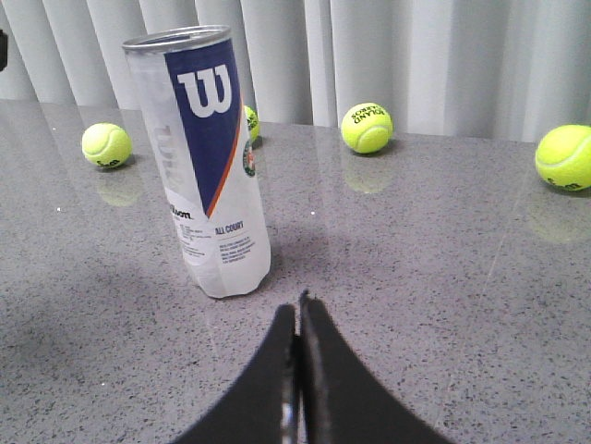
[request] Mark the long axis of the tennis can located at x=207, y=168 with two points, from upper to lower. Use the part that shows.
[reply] x=175, y=29 and x=237, y=296
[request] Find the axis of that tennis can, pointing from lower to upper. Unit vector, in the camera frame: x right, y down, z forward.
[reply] (-0.10, -0.83, -0.55)
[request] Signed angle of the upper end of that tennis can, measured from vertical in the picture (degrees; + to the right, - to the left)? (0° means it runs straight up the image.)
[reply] -13
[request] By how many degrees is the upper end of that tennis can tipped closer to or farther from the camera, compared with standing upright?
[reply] closer to the camera by 3 degrees
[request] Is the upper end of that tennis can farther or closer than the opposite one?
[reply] closer
